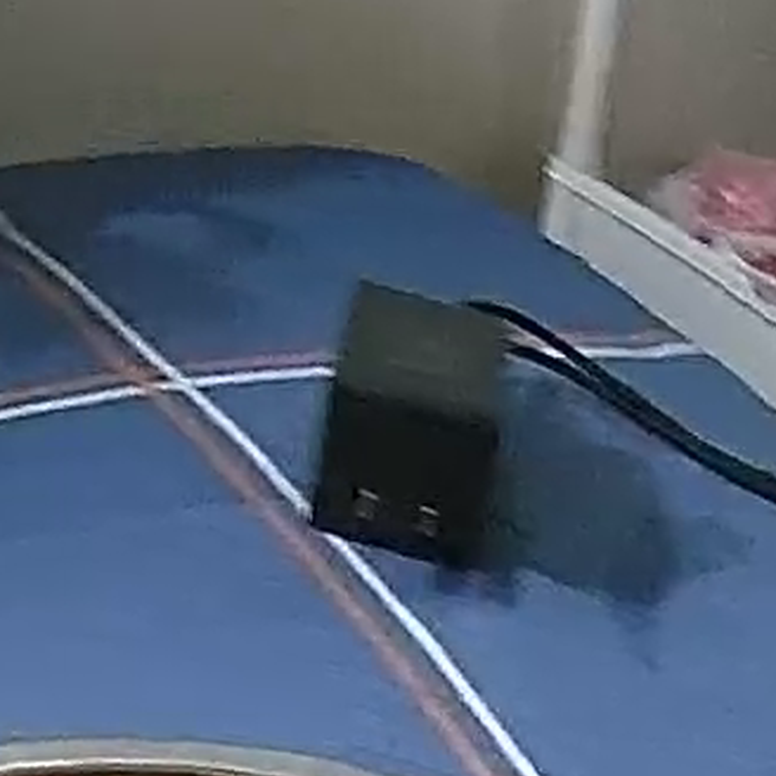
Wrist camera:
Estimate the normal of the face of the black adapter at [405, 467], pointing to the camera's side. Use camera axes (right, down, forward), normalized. (-0.05, 0.34, -0.94)
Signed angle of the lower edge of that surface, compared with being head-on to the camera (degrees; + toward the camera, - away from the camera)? -23
